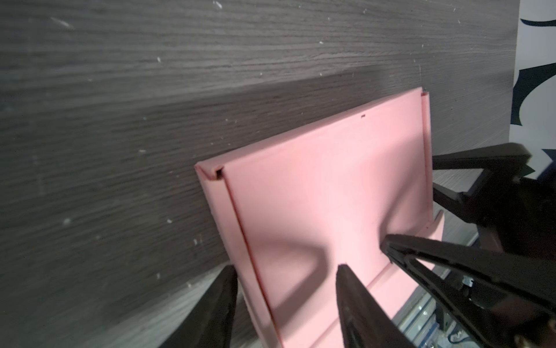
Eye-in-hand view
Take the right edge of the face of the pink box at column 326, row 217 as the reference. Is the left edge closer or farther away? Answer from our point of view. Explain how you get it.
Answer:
Normal (right, down, forward): x=0.49, y=0.12, z=-0.87
Result: closer
